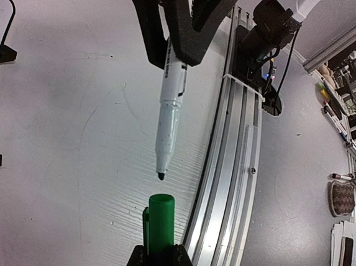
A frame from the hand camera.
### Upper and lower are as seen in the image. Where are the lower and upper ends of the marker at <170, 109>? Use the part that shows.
<161, 180> and <178, 39>

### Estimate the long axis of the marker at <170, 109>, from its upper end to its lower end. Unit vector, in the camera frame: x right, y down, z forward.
x=-0.12, y=0.99, z=-0.10

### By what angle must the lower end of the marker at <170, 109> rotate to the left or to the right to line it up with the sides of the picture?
turn it right by 7 degrees

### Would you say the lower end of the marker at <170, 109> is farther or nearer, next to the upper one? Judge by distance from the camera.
nearer

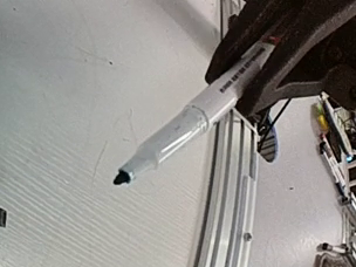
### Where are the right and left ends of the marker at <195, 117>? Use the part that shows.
<273, 44> and <114, 183>

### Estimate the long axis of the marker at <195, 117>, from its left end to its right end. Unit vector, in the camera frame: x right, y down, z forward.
x=0.67, y=-0.54, z=0.52

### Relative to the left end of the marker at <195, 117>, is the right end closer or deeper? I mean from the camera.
deeper

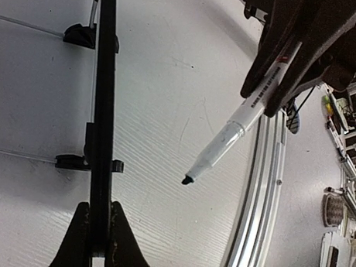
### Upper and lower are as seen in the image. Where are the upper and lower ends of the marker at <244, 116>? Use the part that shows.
<297, 40> and <184, 185>

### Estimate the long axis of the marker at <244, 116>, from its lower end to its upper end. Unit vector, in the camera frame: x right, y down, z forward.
x=0.68, y=-0.69, z=0.26

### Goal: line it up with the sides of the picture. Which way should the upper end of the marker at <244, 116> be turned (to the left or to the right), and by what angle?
turn it left by 38 degrees

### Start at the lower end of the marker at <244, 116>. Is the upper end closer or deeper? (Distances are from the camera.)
deeper

